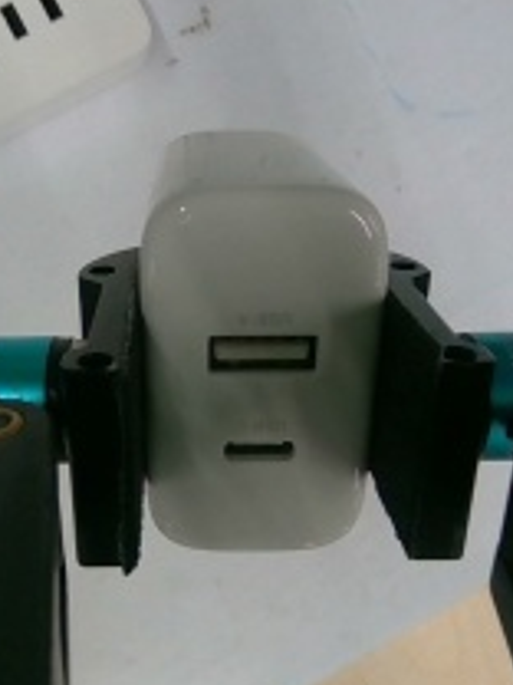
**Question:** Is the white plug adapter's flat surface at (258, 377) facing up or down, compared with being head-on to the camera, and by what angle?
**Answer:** Down by 24°.

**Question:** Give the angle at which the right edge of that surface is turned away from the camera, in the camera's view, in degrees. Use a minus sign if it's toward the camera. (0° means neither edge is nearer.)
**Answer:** 7

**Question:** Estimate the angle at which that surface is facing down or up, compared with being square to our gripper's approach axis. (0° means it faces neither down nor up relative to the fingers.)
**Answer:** 0°.

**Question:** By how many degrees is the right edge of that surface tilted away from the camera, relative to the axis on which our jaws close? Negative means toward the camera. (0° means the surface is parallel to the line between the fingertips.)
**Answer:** 0

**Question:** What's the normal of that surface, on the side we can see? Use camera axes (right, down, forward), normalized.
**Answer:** (0.10, 0.35, -0.93)

